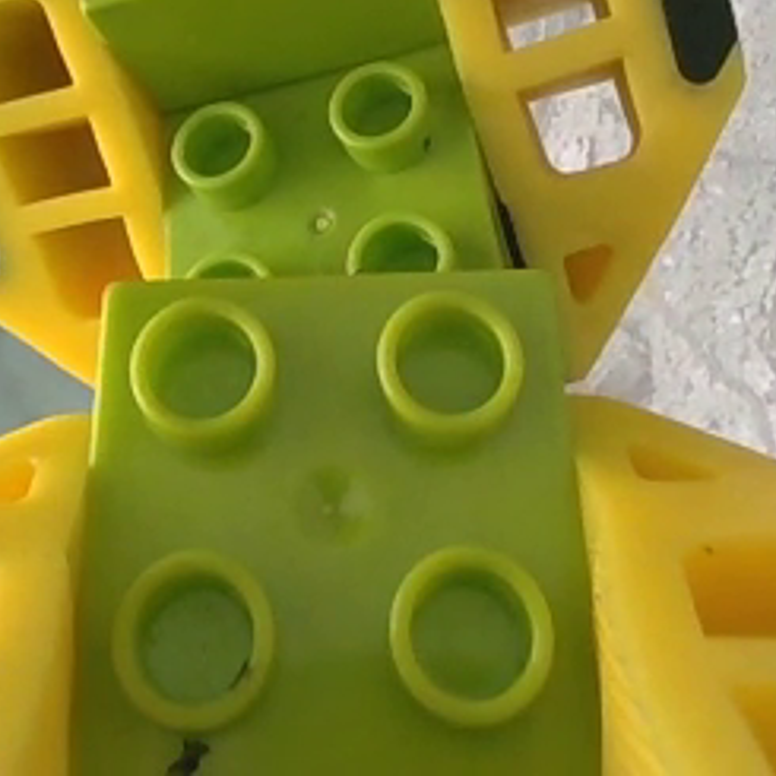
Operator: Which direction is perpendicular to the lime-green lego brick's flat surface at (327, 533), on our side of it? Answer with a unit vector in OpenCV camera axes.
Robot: [-0.02, -0.32, -0.95]
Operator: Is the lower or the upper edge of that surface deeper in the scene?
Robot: upper
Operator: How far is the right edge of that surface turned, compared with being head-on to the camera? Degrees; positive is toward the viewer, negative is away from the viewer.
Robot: 4
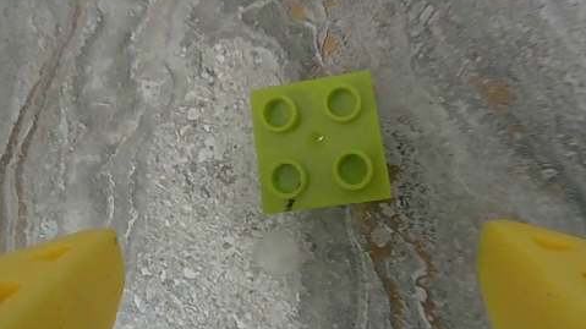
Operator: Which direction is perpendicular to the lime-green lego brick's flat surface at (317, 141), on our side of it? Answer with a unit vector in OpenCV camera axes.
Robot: [-0.16, 0.00, -0.99]
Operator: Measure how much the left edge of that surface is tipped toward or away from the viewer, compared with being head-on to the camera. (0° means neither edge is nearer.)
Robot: away by 6 degrees
